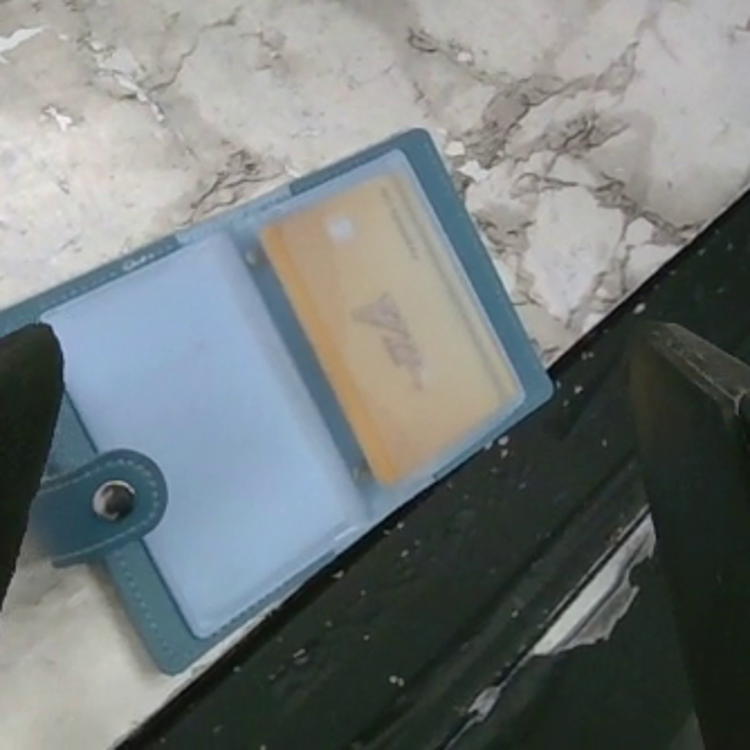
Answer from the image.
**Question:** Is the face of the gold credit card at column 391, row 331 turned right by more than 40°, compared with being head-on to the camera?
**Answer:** no

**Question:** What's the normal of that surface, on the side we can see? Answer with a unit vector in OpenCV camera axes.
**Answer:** [0.50, -0.12, -0.86]

